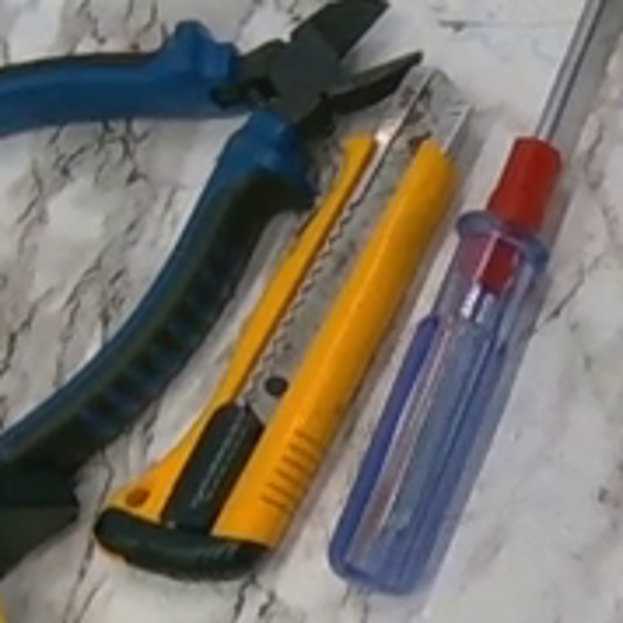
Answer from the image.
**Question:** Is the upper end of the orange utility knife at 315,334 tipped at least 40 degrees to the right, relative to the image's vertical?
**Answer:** No.

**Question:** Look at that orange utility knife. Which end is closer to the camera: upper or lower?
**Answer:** The lower end.

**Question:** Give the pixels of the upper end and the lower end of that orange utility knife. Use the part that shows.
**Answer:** 450,81 and 181,587

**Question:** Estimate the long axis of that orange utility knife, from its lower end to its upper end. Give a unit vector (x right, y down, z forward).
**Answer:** (0.45, -0.84, 0.29)

